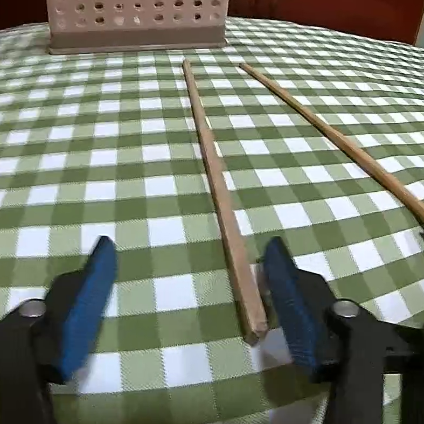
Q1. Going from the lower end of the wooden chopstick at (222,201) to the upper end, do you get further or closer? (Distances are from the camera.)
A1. Further

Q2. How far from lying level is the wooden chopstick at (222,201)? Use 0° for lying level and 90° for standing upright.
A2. 1 degree

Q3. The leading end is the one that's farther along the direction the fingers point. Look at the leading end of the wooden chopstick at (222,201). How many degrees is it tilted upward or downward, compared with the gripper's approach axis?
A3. Up by 22 degrees

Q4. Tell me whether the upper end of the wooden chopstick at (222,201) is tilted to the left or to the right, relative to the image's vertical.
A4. Left

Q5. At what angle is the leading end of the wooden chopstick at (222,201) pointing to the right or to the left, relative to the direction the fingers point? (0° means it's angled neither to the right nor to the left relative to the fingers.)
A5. Left by 7 degrees

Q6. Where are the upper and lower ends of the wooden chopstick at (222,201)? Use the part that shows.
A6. (184,60) and (258,342)

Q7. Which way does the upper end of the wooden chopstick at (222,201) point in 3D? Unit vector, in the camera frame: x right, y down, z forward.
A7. (-0.16, -0.71, 0.68)

